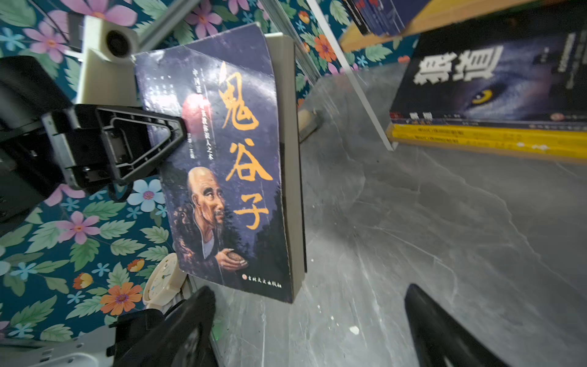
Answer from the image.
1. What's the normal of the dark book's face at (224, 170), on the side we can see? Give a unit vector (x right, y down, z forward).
x=-0.41, y=0.28, z=-0.87
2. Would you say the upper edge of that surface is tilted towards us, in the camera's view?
Yes.
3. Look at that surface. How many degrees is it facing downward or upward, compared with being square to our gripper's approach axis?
11 deg upward.
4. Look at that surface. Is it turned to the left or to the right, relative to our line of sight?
To the left.
